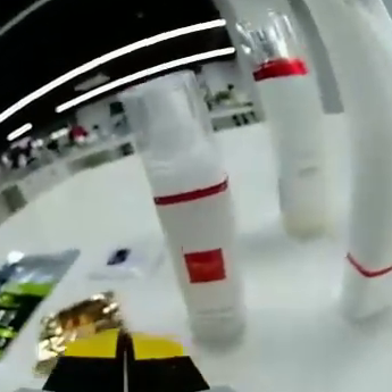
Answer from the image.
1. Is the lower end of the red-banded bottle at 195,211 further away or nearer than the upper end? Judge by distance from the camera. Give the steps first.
Ends: lower 224,346; upper 150,81
Axis, upper to lower (right, down, forward): (0.26, 0.93, 0.26)
Result: further away
